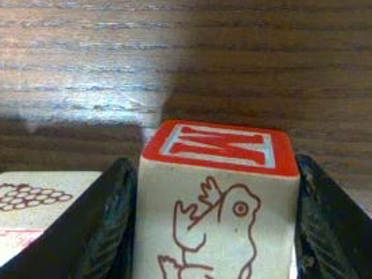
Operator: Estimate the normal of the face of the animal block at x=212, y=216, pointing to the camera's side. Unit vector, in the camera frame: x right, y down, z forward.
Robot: (-0.10, 0.18, -0.98)
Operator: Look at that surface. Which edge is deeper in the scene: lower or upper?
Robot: Lower.
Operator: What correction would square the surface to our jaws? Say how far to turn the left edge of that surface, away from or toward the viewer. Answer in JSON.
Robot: {"turn": "toward", "degrees": 3}
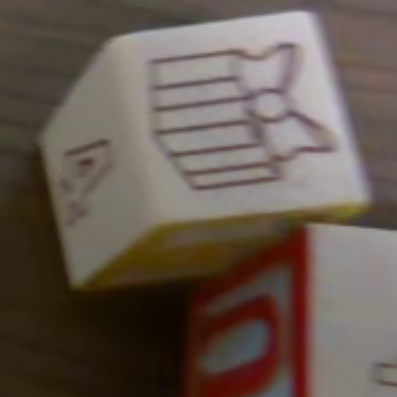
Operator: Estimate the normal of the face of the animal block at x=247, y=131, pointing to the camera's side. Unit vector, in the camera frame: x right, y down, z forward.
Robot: (0.42, -0.41, -0.81)
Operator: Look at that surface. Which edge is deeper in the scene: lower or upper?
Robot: Upper.
